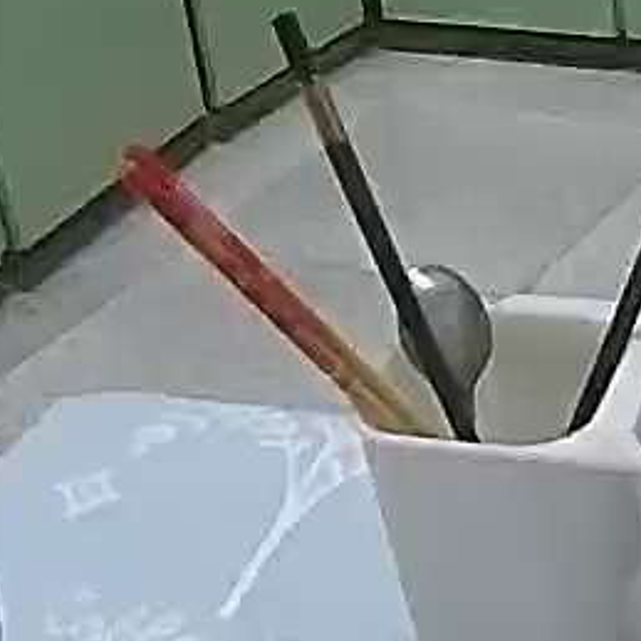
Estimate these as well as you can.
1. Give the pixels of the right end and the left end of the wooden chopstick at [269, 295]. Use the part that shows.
[419, 437] and [122, 150]
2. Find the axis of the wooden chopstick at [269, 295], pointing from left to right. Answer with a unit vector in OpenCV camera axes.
(0.65, 0.62, 0.43)
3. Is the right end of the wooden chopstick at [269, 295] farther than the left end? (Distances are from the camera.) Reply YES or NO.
YES
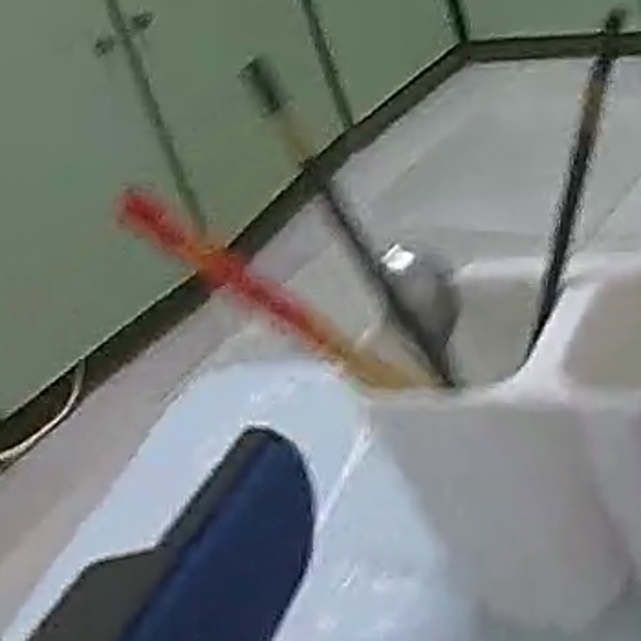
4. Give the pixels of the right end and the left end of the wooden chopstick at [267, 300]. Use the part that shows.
[416, 398] and [123, 196]
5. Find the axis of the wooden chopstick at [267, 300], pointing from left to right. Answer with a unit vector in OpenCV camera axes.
(0.79, 0.51, 0.34)
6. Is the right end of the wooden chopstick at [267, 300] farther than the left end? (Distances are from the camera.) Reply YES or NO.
YES
